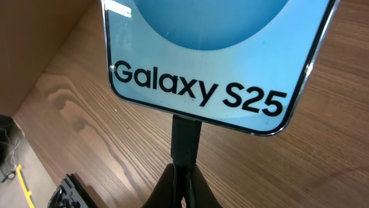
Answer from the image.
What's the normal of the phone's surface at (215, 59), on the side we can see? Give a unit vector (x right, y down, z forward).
[-0.31, 0.32, -0.90]
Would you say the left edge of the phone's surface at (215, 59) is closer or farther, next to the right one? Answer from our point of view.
Farther.
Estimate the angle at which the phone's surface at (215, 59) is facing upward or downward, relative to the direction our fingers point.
Upward by 5°.
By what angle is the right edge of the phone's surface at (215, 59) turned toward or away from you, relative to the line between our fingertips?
Toward me by 18°.
